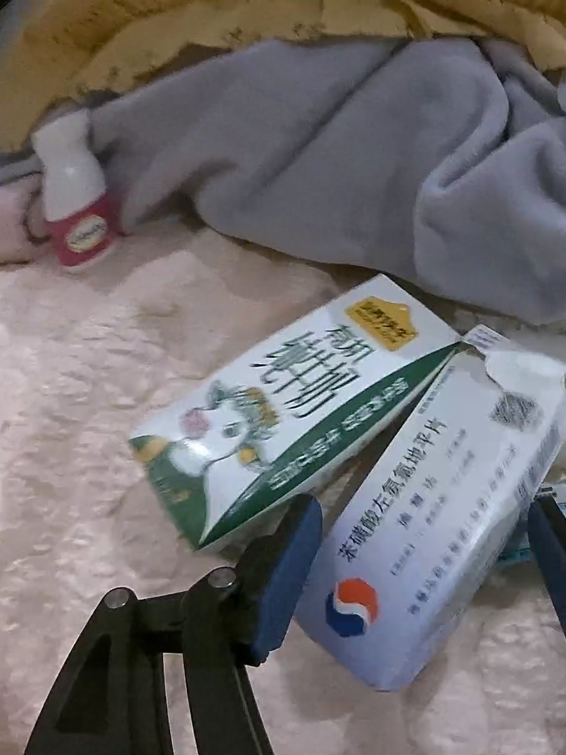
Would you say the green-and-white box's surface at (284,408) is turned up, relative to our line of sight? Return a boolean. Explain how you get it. Normal (right, down, forward): [-0.13, -0.57, -0.81]
Result: true
